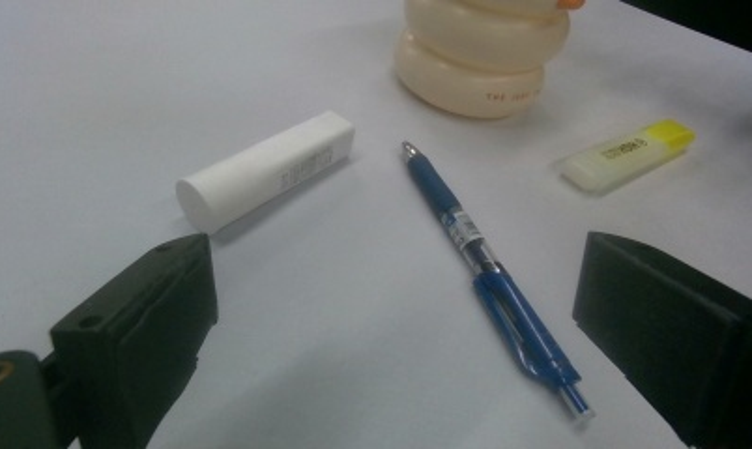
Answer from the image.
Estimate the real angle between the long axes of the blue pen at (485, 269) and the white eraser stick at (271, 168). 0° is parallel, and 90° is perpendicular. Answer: 58 degrees
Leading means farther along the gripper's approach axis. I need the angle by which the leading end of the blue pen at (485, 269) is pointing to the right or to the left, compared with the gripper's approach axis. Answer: Left by 22 degrees
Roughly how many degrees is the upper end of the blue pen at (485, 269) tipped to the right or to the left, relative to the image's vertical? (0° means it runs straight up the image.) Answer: Left by 33 degrees
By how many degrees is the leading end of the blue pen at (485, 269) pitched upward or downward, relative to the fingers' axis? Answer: Up by 33 degrees
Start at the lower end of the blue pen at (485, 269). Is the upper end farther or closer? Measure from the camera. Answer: Farther
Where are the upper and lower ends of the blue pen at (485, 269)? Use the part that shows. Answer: (404, 142) and (582, 420)
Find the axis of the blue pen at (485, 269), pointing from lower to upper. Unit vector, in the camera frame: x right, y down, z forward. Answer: x=-0.35, y=-0.73, z=0.58
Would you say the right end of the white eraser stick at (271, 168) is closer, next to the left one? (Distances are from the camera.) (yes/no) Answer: No
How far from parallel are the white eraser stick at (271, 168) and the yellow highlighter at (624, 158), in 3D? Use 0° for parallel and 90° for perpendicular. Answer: 20 degrees
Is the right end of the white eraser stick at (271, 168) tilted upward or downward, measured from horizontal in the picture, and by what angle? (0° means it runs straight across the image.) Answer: Up by 27 degrees
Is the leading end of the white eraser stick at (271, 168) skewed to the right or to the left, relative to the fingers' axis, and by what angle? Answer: Right by 40 degrees
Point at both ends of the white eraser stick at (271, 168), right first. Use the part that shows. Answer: (352, 126) and (185, 213)
